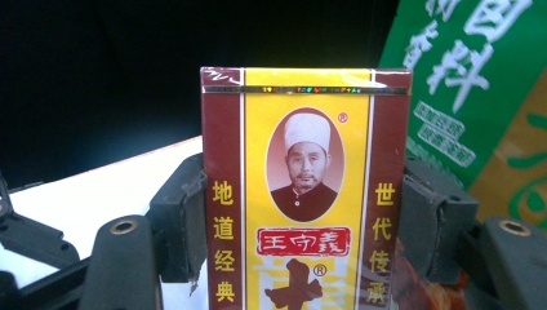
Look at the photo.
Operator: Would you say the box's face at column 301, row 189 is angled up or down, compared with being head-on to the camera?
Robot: Down
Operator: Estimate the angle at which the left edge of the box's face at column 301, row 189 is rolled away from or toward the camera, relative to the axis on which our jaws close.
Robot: 0°
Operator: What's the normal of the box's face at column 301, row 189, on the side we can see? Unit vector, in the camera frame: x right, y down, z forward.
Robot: [0.00, 0.16, -0.99]
